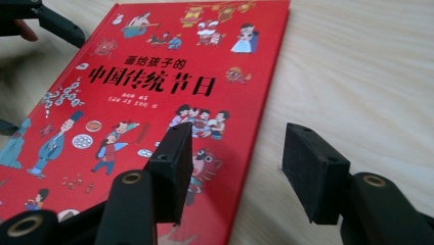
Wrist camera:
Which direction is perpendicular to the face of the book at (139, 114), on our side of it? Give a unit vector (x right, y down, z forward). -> x=-0.21, y=-0.47, z=-0.86
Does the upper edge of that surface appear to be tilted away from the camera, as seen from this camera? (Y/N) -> Y
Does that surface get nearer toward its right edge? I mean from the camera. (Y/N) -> Y
